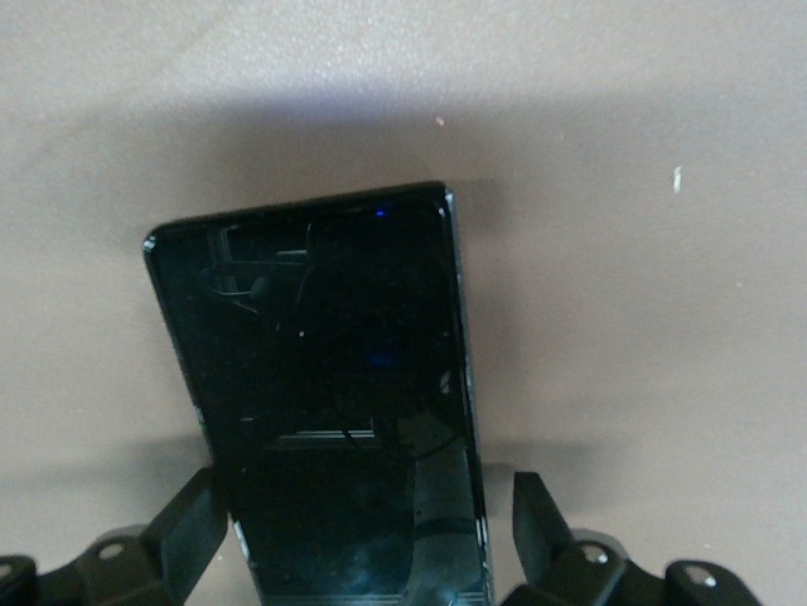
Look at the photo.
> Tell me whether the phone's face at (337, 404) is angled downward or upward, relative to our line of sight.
downward
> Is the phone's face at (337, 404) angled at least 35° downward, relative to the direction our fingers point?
nope
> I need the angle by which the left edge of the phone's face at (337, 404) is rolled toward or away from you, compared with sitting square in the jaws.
toward me by 1°
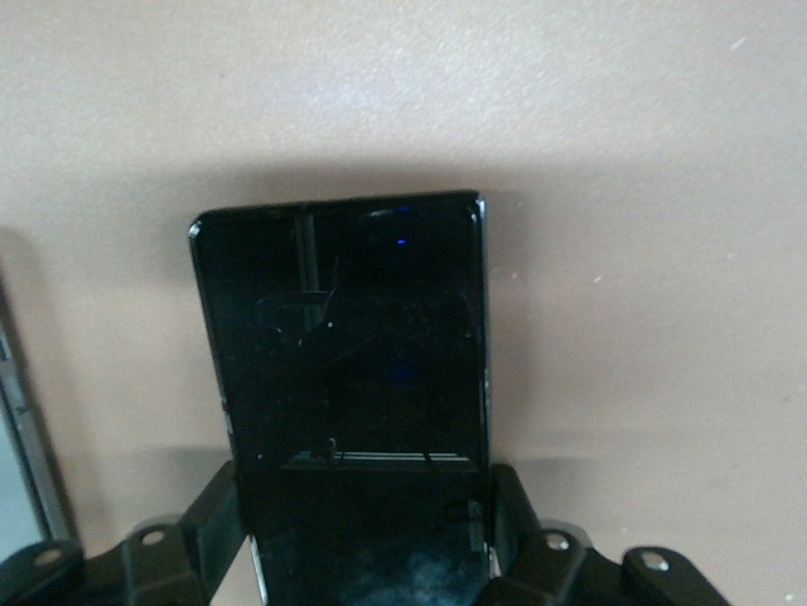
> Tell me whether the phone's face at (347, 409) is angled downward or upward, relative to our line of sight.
downward
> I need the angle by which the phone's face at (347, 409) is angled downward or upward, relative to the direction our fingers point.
downward by 10°
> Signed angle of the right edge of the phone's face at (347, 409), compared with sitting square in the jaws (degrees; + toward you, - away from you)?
4
